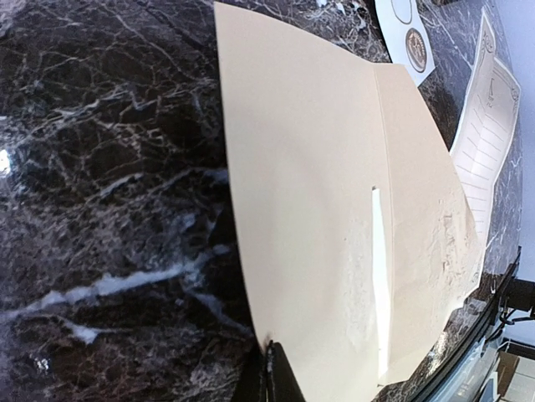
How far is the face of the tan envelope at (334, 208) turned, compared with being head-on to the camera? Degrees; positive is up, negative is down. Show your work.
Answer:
Normal (right, down, forward): (0.56, 0.04, -0.83)
Result: -5
